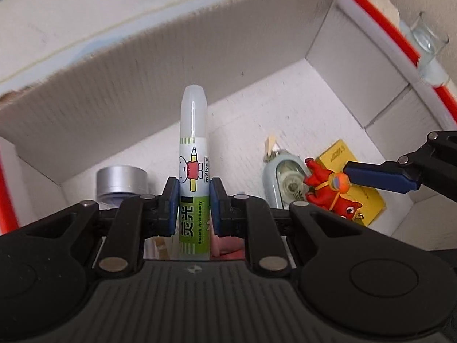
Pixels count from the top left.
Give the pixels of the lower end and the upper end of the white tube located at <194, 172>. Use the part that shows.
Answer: <196, 260> and <192, 85>
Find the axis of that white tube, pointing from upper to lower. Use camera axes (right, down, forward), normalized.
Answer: (0.06, 0.98, -0.17)
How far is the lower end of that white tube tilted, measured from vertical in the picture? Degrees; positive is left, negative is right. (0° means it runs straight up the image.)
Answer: -1
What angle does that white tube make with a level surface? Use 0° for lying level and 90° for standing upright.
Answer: 7°
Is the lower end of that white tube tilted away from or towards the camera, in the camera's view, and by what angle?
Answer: towards by 11°
